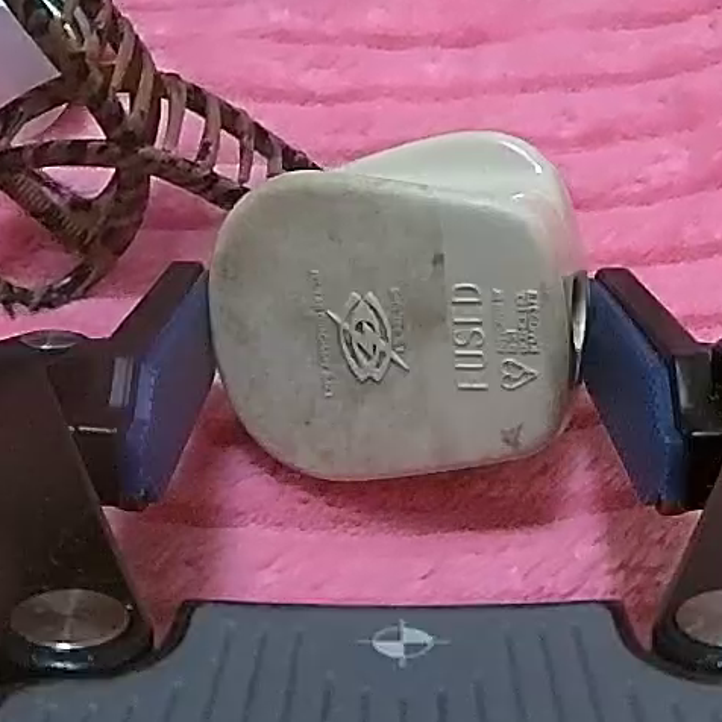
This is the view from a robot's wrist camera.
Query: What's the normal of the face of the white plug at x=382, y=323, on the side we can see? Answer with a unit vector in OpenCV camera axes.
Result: (-0.28, 0.33, -0.90)
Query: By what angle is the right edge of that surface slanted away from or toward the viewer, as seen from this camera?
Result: Toward by 16 degrees
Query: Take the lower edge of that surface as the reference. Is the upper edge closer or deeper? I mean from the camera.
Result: Closer
